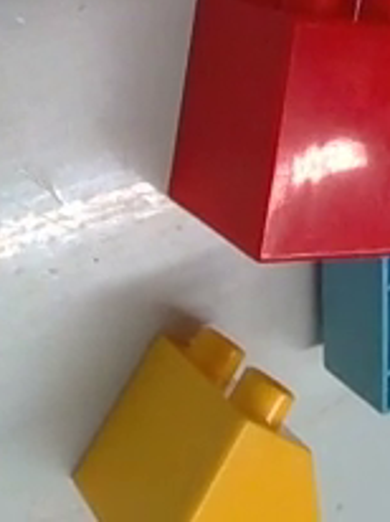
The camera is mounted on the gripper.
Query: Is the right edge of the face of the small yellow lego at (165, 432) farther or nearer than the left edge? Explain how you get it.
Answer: Normal (right, down, forward): [-0.69, -0.38, -0.61]
Result: nearer
